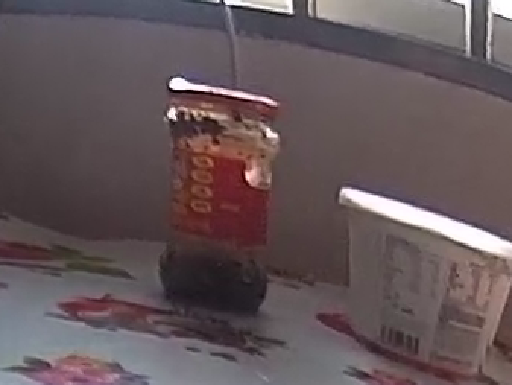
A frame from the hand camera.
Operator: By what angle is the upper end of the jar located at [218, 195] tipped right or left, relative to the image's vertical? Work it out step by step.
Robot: Ends: upper [222, 84]; lower [209, 307]
Result: 3 deg right
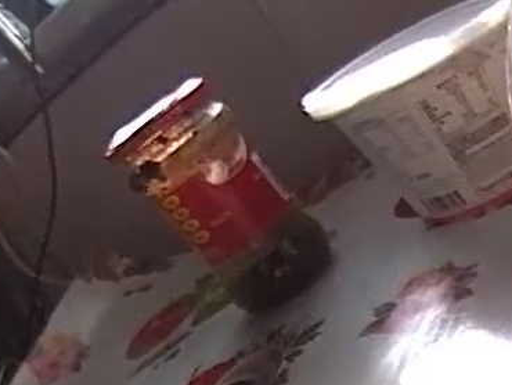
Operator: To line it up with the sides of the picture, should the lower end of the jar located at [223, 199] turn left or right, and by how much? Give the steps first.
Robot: Ends: lower [299, 293]; upper [147, 107]
Result: turn it 39 deg left
